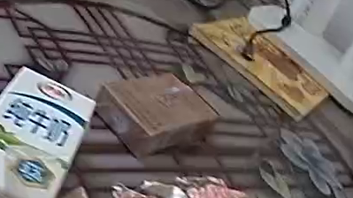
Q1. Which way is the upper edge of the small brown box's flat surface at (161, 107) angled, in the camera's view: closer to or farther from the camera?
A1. farther

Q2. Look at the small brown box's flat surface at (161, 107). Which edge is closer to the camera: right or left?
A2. left

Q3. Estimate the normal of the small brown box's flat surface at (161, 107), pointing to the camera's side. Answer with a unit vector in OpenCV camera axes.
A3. [0.44, -0.76, -0.48]

